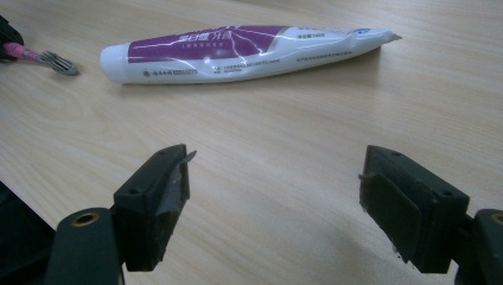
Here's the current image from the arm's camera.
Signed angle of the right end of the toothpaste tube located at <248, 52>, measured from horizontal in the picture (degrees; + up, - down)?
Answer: 6
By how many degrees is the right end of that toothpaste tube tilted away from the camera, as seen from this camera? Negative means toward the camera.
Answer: -15
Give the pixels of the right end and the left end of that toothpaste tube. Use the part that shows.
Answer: <399, 38> and <101, 67>
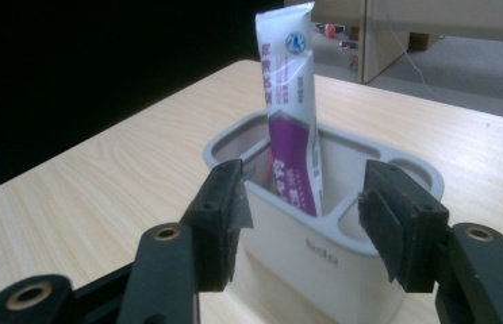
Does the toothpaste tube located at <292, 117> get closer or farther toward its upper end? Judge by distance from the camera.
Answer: closer
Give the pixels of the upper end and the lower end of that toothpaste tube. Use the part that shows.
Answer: <281, 7> and <302, 218>
